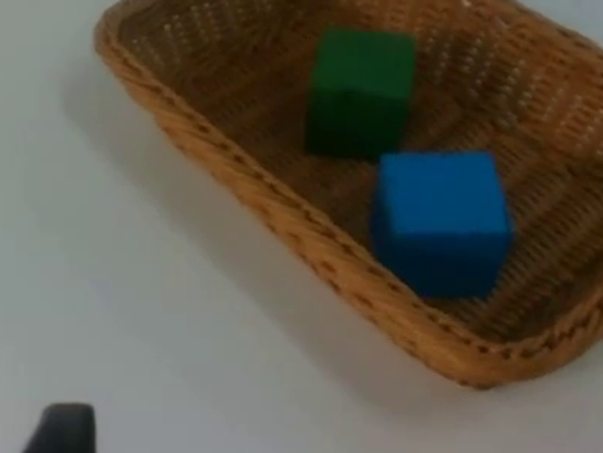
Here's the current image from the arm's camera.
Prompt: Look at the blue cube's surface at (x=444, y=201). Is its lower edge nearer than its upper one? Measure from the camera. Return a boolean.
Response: True

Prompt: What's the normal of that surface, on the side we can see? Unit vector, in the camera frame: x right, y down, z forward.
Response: (0.06, -0.63, -0.78)

